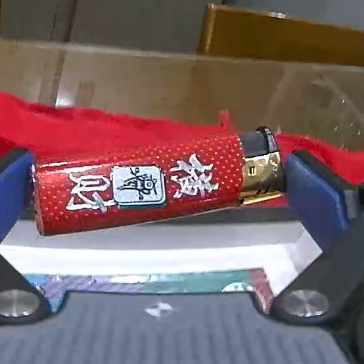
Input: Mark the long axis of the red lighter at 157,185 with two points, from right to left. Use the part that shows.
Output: 281,163 and 33,201
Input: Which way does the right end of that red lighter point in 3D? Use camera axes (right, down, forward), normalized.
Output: (0.97, -0.16, 0.19)
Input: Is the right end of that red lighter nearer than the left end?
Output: No
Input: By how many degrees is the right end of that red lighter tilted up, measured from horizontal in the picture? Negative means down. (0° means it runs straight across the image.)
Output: 9
